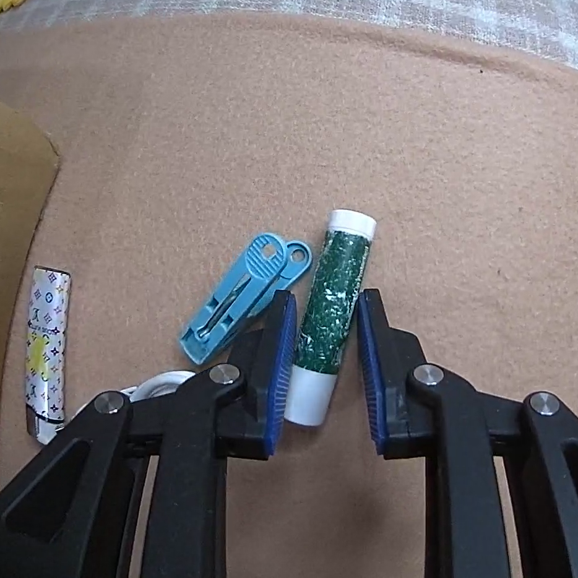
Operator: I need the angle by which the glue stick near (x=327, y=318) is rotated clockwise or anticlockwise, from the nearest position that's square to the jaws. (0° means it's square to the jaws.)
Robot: Clockwise by 16 degrees.
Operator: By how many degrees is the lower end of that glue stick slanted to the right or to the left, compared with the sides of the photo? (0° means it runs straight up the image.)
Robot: To the left by 14 degrees.
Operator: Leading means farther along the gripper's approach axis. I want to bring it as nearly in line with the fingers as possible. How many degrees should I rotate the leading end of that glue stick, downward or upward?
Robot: Turn it downward by 59 degrees.
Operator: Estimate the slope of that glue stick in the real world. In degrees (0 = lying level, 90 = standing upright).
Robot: 0 degrees.
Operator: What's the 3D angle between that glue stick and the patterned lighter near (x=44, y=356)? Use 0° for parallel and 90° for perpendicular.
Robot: 9 degrees.
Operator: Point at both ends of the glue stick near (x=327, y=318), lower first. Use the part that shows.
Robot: (x=300, y=424) and (x=353, y=210)
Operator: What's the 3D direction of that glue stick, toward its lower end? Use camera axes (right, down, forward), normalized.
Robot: (-0.25, 0.97, -0.04)
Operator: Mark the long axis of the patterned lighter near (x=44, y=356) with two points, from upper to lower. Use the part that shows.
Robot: (x=52, y=269) and (x=46, y=444)
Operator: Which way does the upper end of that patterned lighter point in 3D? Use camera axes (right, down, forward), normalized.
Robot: (0.09, -0.99, 0.06)
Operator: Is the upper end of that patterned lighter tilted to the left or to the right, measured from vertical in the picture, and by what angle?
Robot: To the right by 2 degrees.
